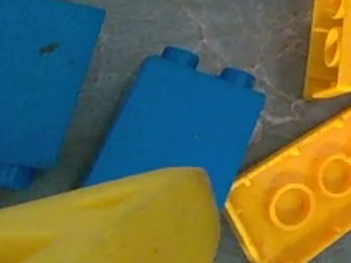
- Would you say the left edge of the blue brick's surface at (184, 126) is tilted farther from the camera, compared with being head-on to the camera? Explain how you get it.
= Normal (right, down, forward): x=0.16, y=-0.05, z=-0.99
Result: No
